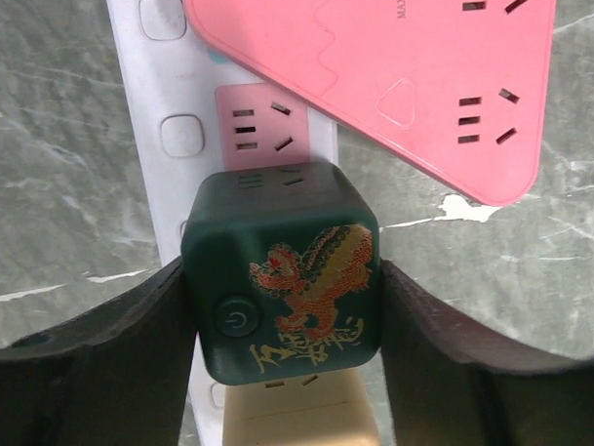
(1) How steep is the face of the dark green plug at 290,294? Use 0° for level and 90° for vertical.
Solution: 2°.
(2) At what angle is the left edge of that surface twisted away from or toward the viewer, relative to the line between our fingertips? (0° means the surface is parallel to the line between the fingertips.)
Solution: 6° toward.
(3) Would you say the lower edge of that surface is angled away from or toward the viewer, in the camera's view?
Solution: Away.
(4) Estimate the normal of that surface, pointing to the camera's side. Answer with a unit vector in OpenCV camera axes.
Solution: x=0.07, y=0.33, z=-0.94
